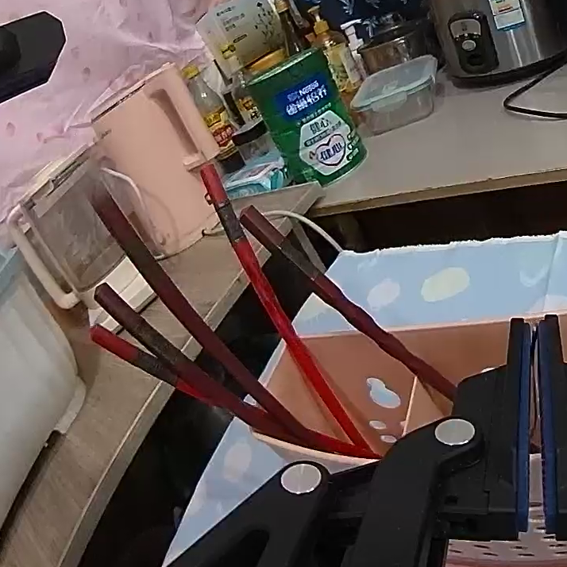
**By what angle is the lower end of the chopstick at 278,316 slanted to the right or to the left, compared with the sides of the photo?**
To the right by 29 degrees.

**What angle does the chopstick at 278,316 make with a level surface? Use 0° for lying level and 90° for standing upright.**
66 degrees.

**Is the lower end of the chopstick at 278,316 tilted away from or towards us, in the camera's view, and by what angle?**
Away from us by 8 degrees.

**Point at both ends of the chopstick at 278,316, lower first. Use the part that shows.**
371,458 and 205,164

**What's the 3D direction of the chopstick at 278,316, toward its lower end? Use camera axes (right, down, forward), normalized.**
x=0.48, y=0.87, z=0.08

